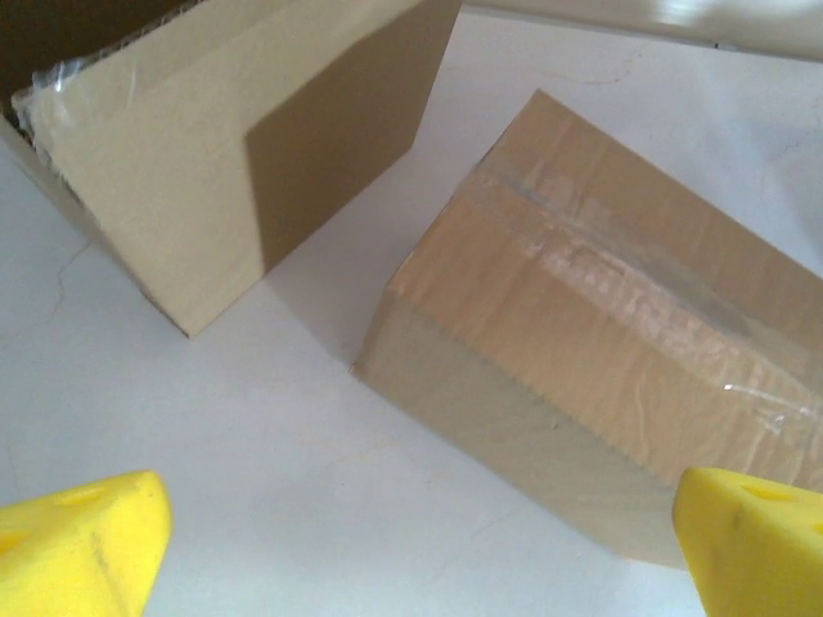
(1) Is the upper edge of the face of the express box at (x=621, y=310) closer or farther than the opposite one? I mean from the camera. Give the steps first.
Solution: Normal (right, down, forward): x=0.20, y=-0.33, z=-0.92
Result: Farther
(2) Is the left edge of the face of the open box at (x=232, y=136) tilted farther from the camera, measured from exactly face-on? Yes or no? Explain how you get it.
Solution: Normal (right, down, forward): x=0.74, y=0.68, z=-0.04
Result: No
